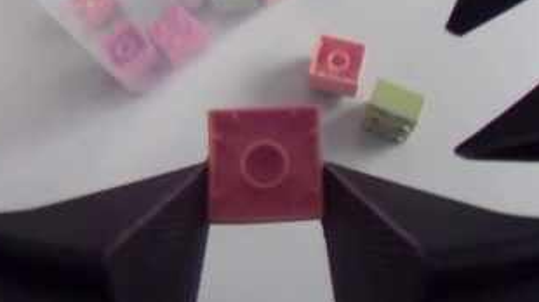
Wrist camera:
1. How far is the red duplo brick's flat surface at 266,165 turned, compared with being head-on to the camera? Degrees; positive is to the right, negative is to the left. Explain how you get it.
Normal (right, down, forward): [0.04, -0.03, -1.00]
Result: 2
